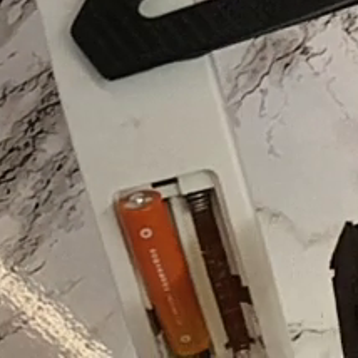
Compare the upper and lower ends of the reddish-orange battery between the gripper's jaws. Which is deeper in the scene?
lower
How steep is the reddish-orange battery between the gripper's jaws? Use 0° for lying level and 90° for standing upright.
33 deg
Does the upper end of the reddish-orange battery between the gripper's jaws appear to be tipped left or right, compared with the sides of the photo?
left
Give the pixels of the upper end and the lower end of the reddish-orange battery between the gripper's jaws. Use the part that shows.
x=138, y=190 and x=194, y=356
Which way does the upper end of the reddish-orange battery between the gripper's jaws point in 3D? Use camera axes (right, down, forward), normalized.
x=-0.28, y=-0.92, z=-0.28
